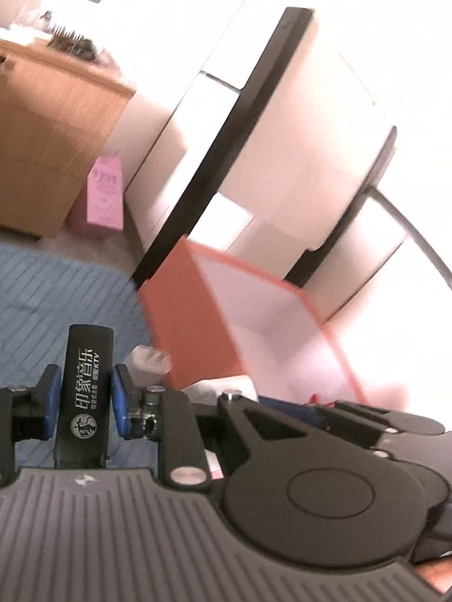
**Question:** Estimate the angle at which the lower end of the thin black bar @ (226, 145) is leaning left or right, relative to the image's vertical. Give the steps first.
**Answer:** Ends: lower (138, 288); upper (304, 5)
Result: Left by 30°.

